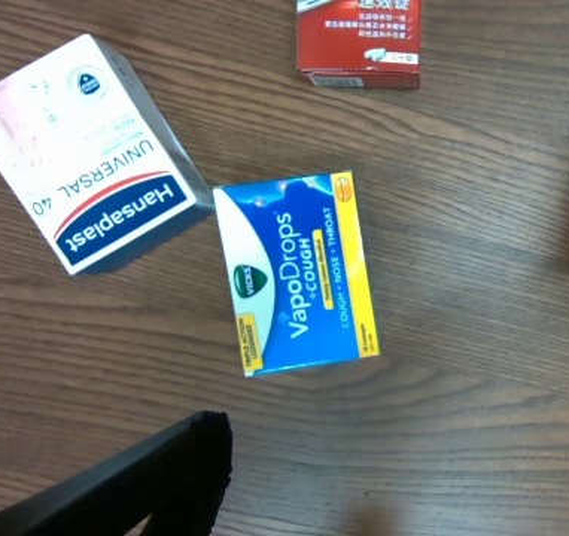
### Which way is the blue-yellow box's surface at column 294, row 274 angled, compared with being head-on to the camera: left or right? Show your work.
Normal (right, down, forward): (-0.21, 0.02, -0.98)
Result: Left

